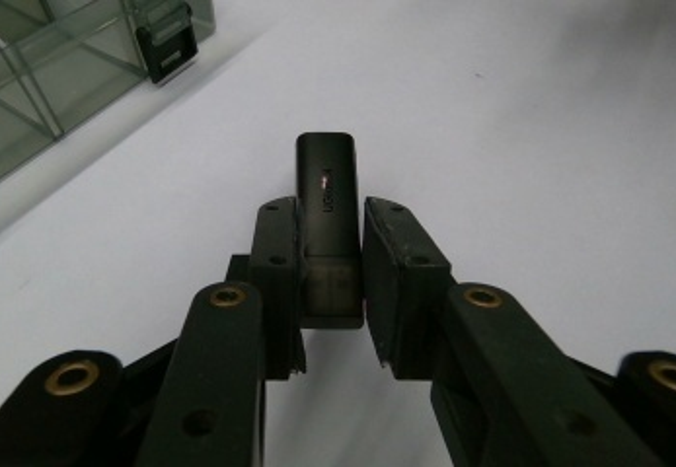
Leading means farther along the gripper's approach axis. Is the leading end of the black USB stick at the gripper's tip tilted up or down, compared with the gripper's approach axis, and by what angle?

44° up

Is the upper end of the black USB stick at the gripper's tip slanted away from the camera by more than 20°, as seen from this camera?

yep

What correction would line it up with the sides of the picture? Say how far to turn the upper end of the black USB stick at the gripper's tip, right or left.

turn it 5° right

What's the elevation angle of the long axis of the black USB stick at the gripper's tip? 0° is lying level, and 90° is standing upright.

5°

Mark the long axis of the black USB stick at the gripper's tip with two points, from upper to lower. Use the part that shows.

(320, 132) and (336, 328)

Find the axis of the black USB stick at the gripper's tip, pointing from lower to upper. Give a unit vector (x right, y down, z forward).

(-0.08, -0.88, 0.48)

